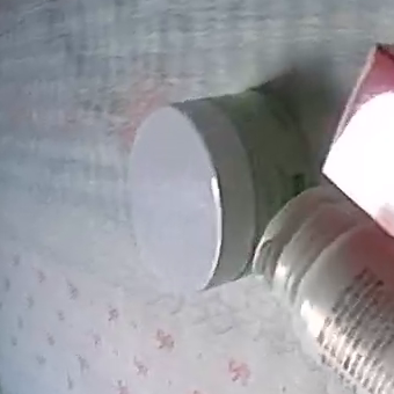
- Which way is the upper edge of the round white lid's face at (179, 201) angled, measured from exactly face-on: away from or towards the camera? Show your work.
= Normal (right, down, forward): (-0.82, 0.19, -0.54)
Result: towards
